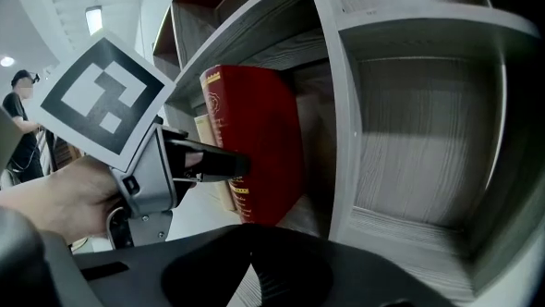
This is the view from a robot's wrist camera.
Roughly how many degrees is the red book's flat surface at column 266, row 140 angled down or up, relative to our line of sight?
Down by 2°

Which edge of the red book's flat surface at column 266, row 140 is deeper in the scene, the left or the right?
The right edge

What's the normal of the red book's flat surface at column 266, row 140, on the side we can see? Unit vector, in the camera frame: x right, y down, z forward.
x=0.76, y=0.09, z=-0.65

